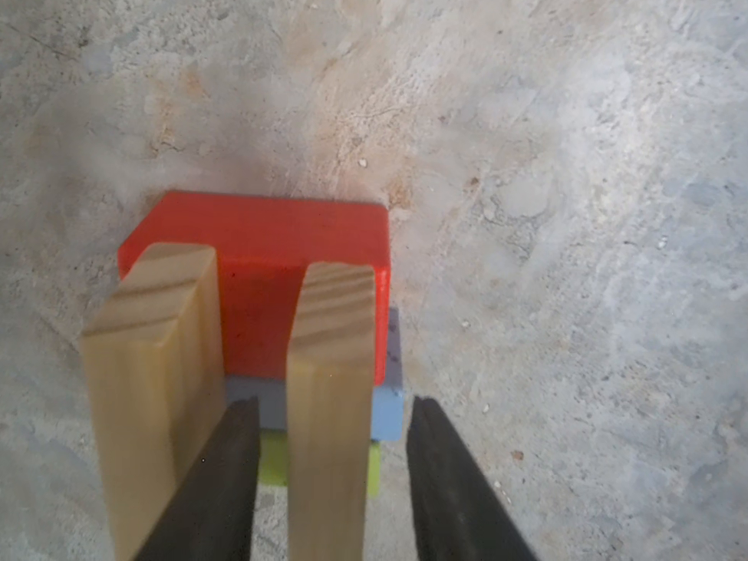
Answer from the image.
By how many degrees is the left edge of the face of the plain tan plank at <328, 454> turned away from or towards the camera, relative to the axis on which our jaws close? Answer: Away from the camera by 4 degrees.
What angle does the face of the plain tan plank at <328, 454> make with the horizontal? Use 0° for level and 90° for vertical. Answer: 2 degrees.
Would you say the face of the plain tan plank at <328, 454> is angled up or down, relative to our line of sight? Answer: Down.
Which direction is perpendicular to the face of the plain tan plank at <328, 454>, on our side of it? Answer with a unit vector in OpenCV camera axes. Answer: [0.01, 0.54, -0.84]
